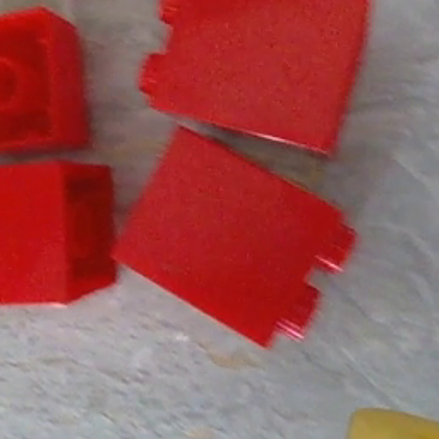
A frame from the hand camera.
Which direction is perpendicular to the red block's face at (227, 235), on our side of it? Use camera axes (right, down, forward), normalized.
(-0.17, 0.04, -0.98)
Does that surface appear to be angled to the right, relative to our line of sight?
No.
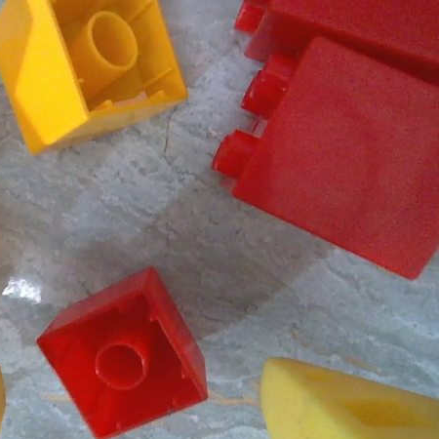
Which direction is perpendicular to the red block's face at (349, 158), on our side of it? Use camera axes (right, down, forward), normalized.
(0.07, 0.17, -0.98)
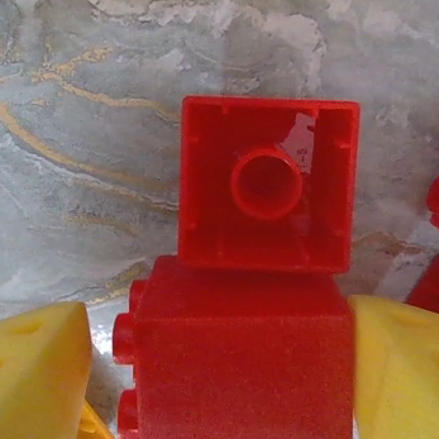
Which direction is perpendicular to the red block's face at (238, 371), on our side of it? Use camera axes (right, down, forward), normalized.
(-0.02, 0.29, -0.96)
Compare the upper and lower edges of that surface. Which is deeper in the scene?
The lower edge.
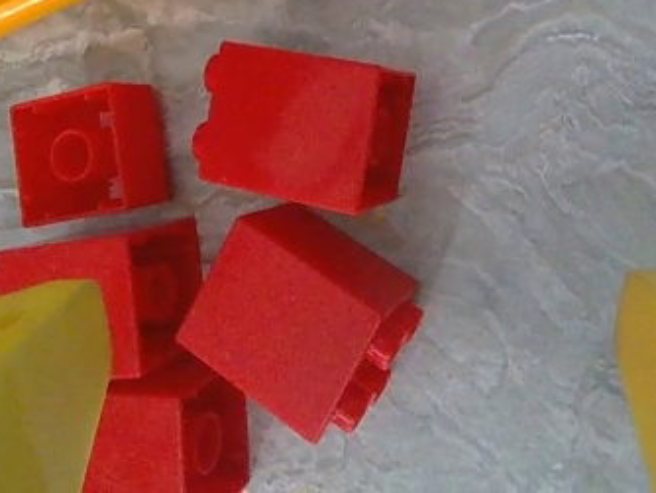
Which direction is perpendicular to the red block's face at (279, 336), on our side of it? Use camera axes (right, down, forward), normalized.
(-0.34, 0.17, -0.93)
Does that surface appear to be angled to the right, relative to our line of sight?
No.
